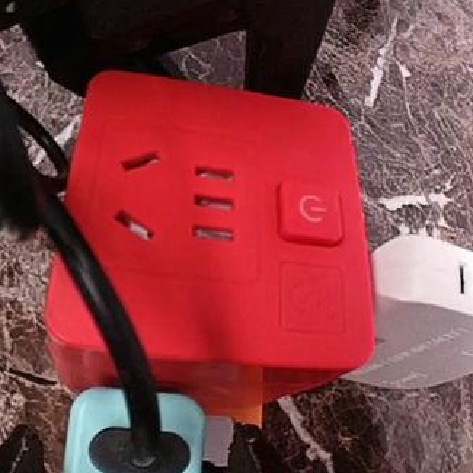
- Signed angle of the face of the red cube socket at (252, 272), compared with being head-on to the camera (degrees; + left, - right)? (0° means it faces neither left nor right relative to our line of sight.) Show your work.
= Normal (right, down, forward): (0.25, -0.36, -0.90)
Result: -17
